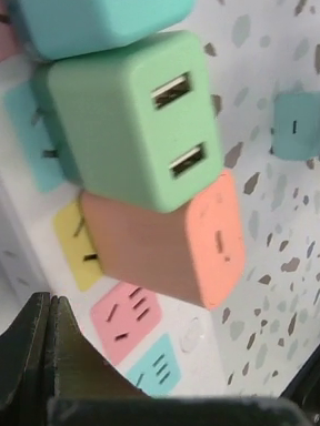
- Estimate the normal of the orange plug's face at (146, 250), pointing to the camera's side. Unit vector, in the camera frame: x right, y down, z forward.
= x=-0.57, y=0.51, z=-0.65
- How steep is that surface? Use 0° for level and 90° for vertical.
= 87 degrees
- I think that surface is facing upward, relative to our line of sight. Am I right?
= Nope
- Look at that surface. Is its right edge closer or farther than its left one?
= Closer
